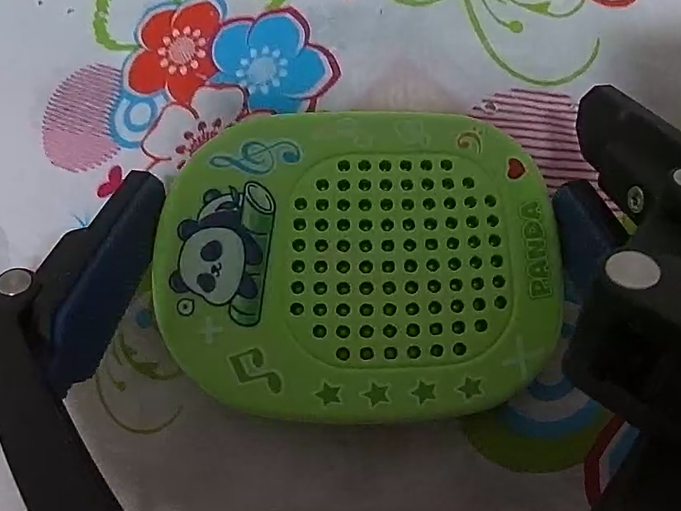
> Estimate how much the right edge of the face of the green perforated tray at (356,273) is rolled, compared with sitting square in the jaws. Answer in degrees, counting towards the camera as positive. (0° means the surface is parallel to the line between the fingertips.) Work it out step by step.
Normal (right, down, forward): [-0.02, -0.23, -0.97]
Line between the fingertips: [1.00, 0.01, -0.01]
Result: 1
